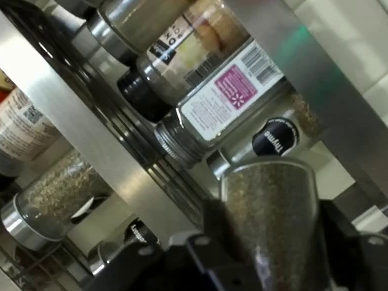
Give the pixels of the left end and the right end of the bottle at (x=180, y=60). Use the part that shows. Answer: (x=133, y=107) and (x=230, y=10)
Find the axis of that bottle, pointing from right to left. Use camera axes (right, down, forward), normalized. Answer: (-0.73, 0.65, 0.22)
